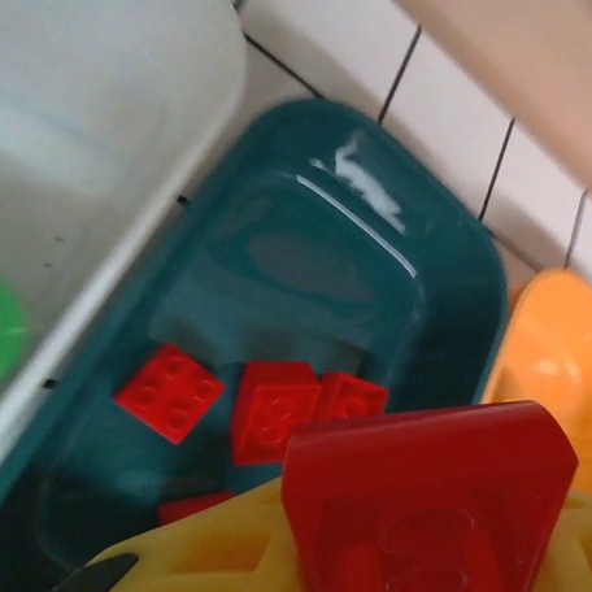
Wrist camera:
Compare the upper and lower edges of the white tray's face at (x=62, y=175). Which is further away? upper
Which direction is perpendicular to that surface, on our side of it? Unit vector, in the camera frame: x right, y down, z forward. x=0.35, y=-0.11, z=-0.93
